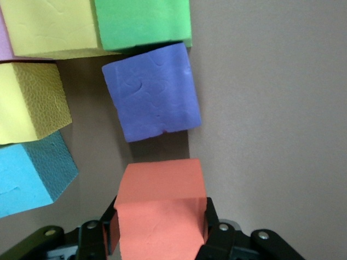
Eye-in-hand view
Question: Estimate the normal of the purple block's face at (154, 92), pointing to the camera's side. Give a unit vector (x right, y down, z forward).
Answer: [-0.09, 0.30, -0.95]

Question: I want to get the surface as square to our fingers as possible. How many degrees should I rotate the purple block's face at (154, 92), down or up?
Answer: Turn it up by 13°

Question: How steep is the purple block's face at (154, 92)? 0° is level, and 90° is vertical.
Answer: 1°

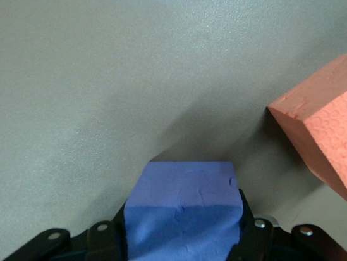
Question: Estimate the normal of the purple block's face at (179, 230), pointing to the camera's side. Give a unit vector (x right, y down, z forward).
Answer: [-0.09, 0.11, -0.99]

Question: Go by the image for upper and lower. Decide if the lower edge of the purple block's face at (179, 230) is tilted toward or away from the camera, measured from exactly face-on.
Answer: Away

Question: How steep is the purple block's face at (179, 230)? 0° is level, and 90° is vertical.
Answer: 8°

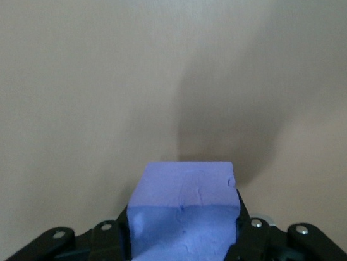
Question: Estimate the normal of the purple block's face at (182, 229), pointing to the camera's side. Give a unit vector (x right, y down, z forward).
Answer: [-0.10, 0.24, -0.97]

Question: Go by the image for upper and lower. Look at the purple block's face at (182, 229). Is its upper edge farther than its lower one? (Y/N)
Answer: N

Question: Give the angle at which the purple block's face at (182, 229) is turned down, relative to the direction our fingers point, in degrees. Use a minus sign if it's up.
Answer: 2

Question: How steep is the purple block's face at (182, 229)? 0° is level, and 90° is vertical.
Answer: 2°

